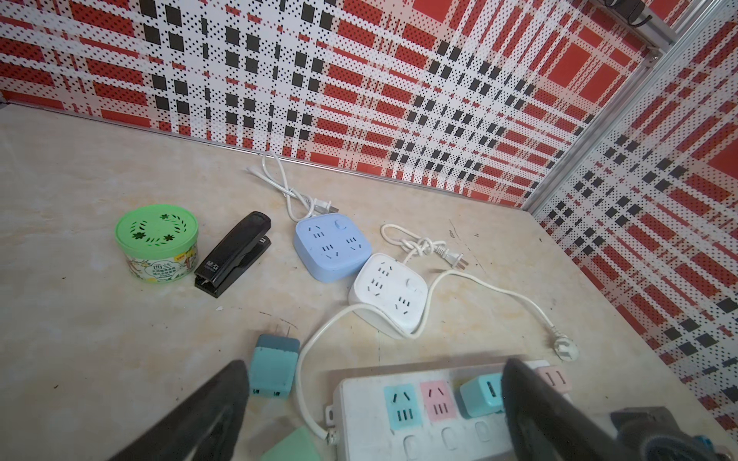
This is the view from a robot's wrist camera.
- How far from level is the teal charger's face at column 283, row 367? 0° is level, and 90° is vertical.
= 4°
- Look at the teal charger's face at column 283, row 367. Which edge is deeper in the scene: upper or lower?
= upper
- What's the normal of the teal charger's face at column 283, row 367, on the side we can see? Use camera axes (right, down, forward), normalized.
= [0.31, -0.68, -0.66]
